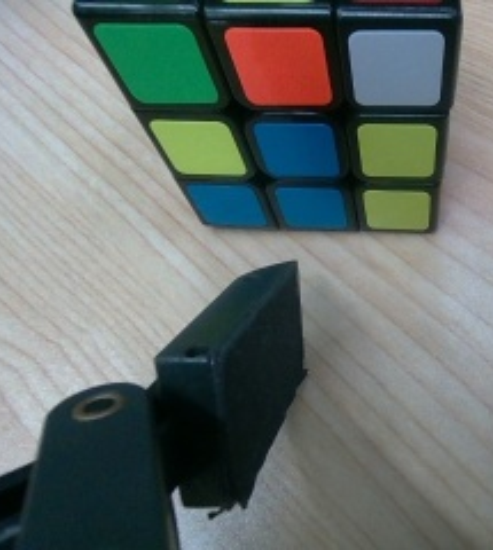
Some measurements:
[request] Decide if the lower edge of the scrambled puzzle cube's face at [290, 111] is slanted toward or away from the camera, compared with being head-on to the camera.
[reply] away
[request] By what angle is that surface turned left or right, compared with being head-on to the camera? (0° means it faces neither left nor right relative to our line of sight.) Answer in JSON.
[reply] {"direction": "left", "degrees": 12}
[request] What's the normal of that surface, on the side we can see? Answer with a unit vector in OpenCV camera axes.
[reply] (-0.17, 0.87, -0.47)
